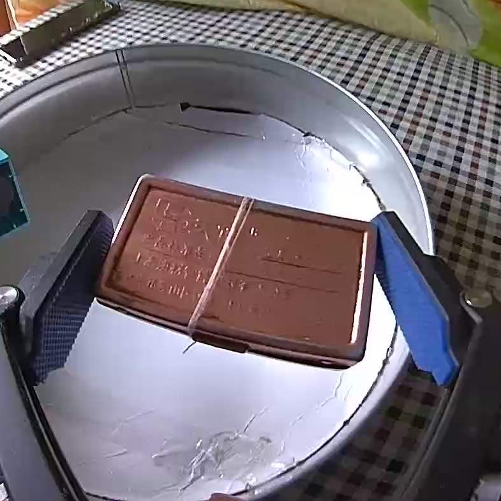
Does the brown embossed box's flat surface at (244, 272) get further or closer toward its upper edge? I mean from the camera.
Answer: further
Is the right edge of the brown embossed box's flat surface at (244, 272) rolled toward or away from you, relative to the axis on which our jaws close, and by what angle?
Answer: 1 deg toward
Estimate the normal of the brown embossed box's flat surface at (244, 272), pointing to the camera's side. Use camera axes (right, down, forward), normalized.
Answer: [0.02, -0.40, -0.92]
